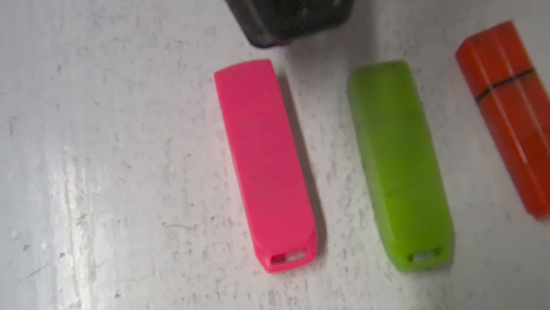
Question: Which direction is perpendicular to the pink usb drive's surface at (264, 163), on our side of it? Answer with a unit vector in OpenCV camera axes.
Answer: x=0.06, y=-0.41, z=-0.91

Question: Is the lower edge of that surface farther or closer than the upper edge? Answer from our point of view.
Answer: closer

